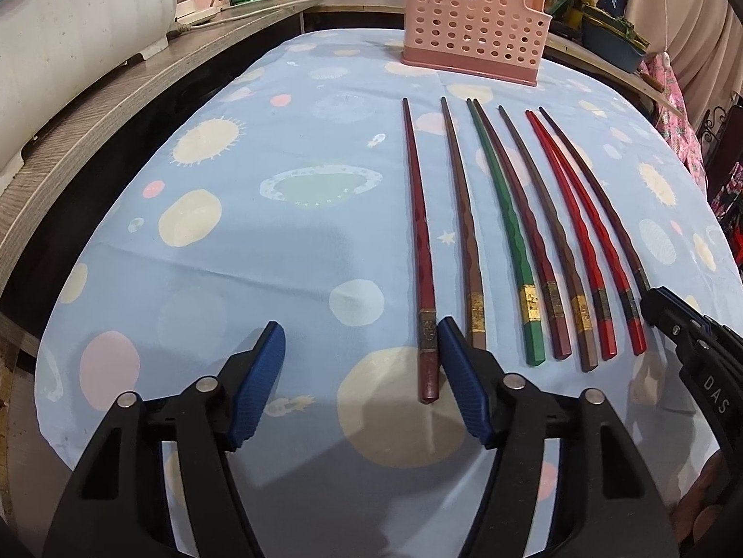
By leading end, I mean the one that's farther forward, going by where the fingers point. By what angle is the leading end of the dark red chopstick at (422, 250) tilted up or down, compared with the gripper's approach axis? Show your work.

Ends: upper (403, 98); lower (428, 404)
Axis, lower to upper (right, down, forward): [0.03, -0.87, 0.49]
Fingers: [-0.05, -0.37, 0.93]
Result: 39 degrees up.

